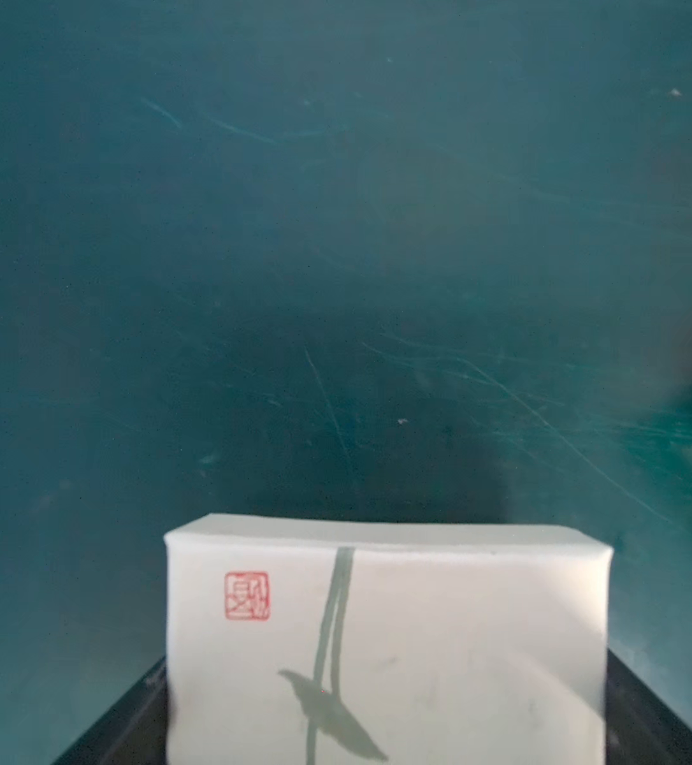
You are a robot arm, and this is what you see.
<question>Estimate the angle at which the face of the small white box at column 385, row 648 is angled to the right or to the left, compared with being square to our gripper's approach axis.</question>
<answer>0 degrees</answer>
